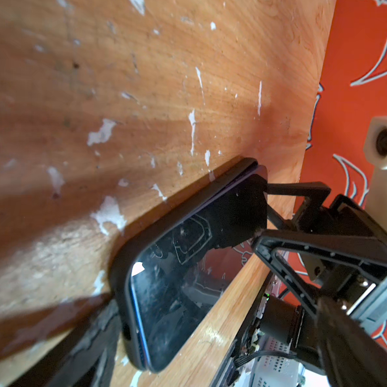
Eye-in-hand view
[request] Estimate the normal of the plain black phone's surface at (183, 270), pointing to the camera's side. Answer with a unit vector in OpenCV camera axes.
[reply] [0.80, 0.15, -0.58]
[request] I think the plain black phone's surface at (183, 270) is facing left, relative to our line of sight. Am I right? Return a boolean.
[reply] false
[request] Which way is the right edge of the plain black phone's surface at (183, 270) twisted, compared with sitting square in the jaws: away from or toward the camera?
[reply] away
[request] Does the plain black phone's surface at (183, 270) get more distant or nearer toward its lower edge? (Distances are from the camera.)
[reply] more distant
